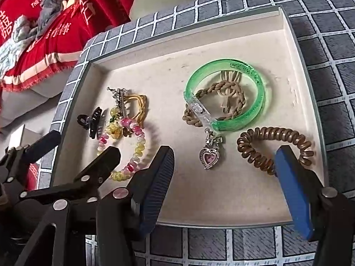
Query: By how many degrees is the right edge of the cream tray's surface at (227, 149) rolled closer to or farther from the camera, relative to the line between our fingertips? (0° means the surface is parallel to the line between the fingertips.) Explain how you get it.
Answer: Normal (right, down, forward): [-0.45, -0.38, -0.81]
Line between the fingertips: [0.98, 0.02, -0.21]
Result: 17 degrees closer.
